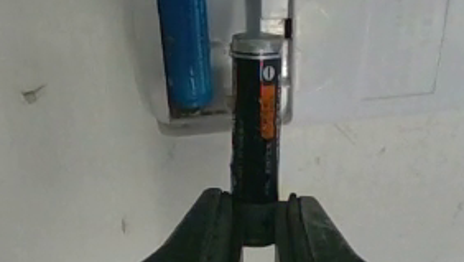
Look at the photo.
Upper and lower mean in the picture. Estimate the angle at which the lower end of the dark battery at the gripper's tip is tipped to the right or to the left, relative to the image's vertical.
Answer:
to the left by 2 degrees
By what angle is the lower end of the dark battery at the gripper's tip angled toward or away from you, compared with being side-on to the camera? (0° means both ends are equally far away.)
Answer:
away from me by 20 degrees
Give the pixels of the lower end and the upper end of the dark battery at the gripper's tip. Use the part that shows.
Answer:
<254, 204> and <259, 34>
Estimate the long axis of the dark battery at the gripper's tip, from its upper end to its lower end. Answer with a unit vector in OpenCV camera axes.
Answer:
x=-0.02, y=0.94, z=0.35
